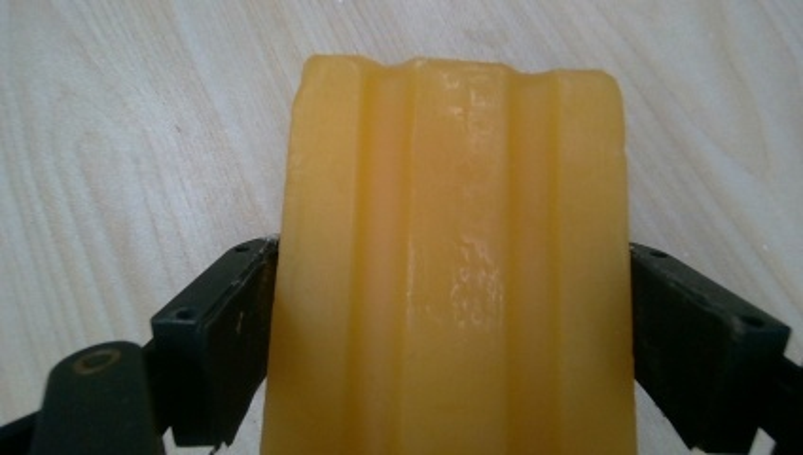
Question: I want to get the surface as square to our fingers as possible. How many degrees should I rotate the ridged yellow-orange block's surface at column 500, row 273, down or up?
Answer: Turn it down by 25 degrees

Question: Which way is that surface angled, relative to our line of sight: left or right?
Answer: Right

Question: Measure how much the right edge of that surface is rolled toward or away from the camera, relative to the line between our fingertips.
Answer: Away by 5 degrees

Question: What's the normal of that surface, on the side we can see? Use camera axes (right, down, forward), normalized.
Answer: (0.09, -0.13, -0.99)

